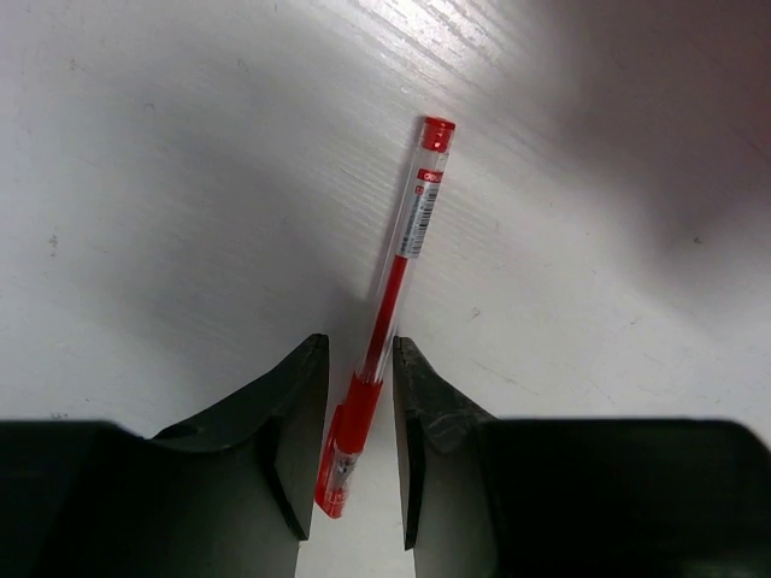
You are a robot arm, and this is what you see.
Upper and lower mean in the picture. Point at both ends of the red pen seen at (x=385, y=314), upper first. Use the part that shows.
(x=443, y=118) and (x=326, y=515)
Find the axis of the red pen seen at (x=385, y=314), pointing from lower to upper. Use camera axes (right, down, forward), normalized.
(0.25, -0.89, -0.38)
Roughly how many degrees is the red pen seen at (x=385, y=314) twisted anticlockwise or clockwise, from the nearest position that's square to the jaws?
16° clockwise
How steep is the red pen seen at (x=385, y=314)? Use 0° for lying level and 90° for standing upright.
2°
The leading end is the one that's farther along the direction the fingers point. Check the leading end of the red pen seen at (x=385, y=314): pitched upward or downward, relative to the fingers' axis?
Upward
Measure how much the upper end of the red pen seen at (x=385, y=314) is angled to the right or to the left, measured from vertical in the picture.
16° to the right
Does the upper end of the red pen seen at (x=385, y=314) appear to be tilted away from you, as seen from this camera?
No
